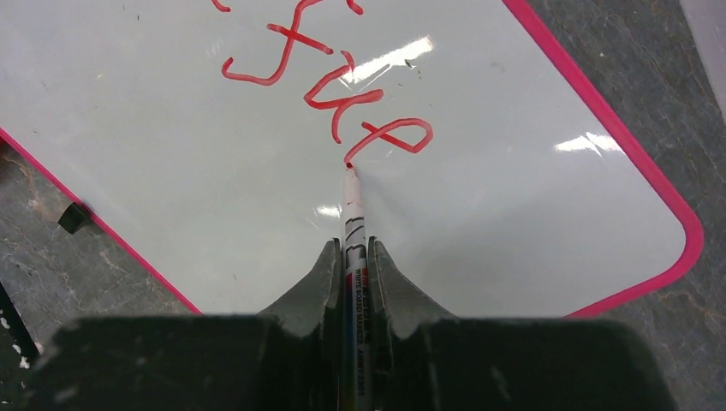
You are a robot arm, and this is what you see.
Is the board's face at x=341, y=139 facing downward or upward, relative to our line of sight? down
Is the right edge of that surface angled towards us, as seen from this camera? yes
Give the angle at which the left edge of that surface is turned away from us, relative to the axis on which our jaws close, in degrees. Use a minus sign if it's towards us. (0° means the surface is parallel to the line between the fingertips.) 17
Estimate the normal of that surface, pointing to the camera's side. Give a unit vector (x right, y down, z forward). (-0.29, 0.43, -0.85)
